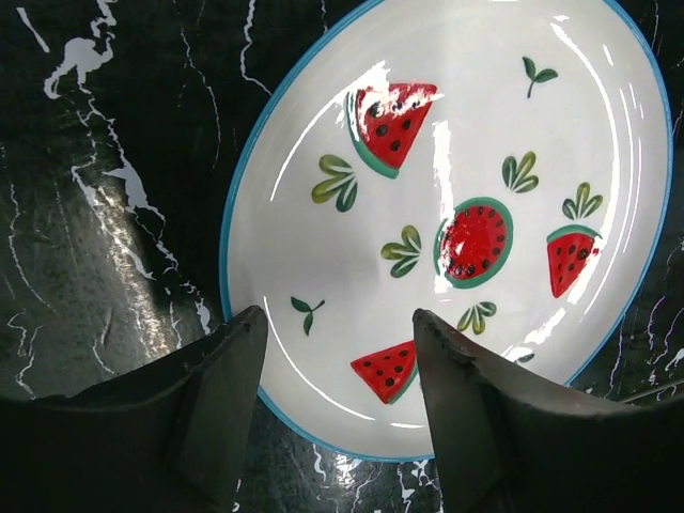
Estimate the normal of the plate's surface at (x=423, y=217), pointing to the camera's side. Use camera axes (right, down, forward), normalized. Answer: x=0.31, y=0.33, z=-0.89
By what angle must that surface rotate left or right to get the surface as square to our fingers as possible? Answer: turn it 20 deg left
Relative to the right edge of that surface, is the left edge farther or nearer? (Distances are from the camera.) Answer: nearer
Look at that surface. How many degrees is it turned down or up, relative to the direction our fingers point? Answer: 29 deg up
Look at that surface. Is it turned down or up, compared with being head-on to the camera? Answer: down
